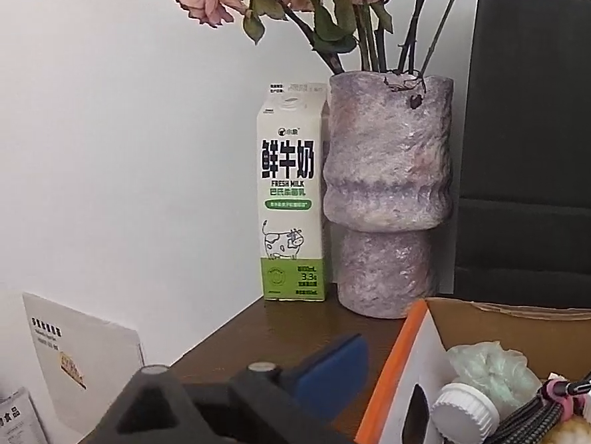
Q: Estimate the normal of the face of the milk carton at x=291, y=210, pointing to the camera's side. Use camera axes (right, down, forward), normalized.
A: [-0.22, 0.20, -0.95]
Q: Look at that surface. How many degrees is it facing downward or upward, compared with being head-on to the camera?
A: Down by 11 degrees.
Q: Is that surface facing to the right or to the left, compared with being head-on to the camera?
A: Left.
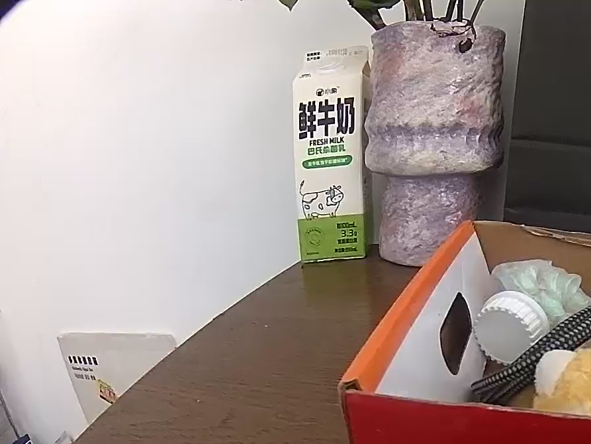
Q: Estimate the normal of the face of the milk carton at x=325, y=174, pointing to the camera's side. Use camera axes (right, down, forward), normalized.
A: [-0.29, 0.19, -0.94]
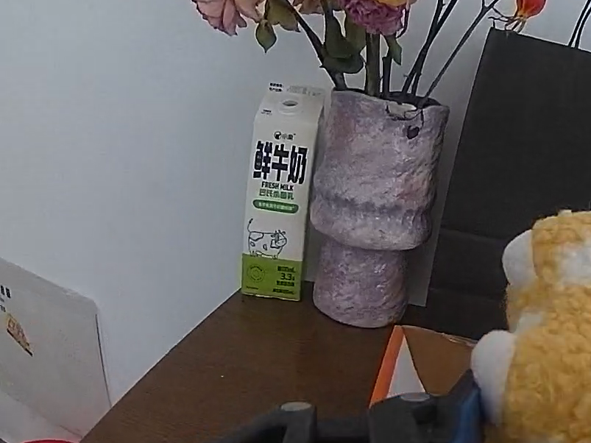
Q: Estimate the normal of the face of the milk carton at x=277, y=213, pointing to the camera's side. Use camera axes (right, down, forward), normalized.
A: [-0.16, 0.27, -0.95]
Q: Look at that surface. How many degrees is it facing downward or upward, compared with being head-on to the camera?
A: Down by 15 degrees.
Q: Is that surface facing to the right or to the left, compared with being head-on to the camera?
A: Left.
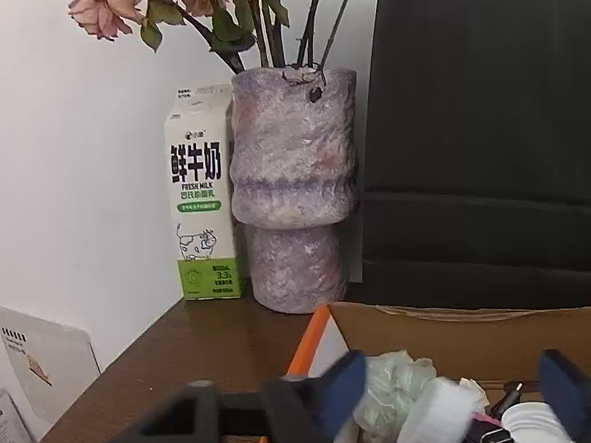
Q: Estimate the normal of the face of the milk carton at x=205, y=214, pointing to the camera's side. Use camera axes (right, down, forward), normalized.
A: [-0.08, 0.24, -0.97]
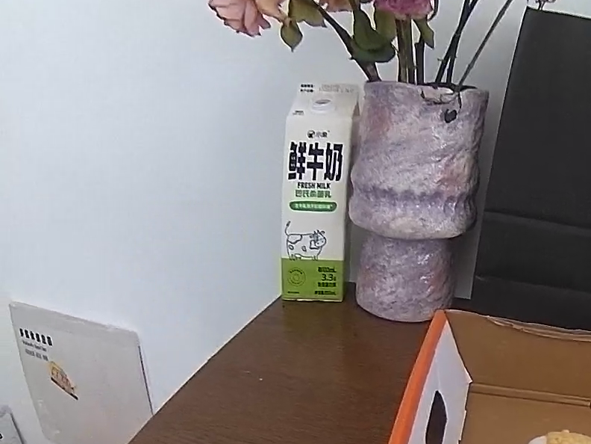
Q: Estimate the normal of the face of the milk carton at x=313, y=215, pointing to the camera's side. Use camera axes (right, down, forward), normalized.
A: [-0.22, 0.24, -0.95]
